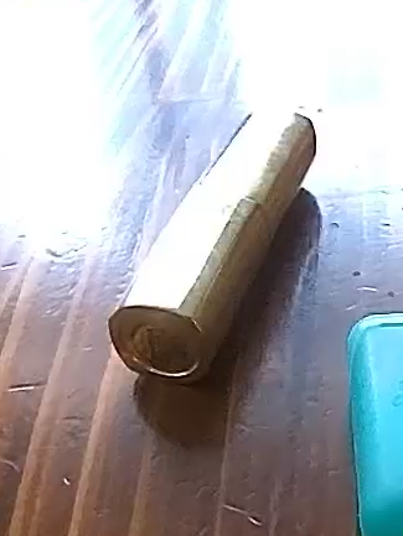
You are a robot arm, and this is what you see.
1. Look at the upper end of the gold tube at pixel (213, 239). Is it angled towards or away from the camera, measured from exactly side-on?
Away
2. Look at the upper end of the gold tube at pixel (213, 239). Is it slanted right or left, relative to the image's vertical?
Right
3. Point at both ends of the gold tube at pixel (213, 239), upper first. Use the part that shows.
(292, 109) and (140, 372)
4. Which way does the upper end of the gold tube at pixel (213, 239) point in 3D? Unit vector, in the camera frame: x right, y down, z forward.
[0.36, -0.65, 0.67]
